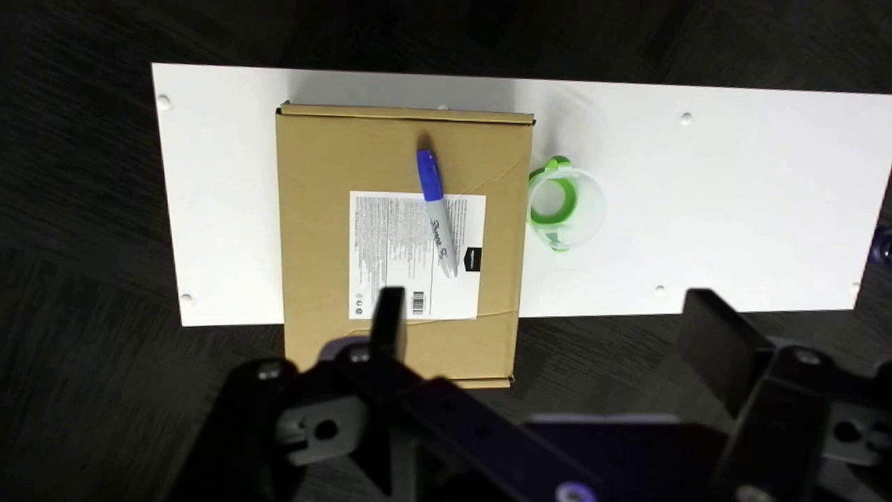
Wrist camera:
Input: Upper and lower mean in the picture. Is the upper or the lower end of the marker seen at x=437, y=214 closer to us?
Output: The upper end.
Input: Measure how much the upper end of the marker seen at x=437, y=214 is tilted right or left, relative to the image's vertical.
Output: Left by 12°.
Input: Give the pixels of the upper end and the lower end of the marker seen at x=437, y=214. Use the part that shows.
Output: x=423, y=149 and x=451, y=277
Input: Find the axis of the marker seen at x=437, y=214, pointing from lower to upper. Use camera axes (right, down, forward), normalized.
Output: (-0.20, -0.91, -0.38)
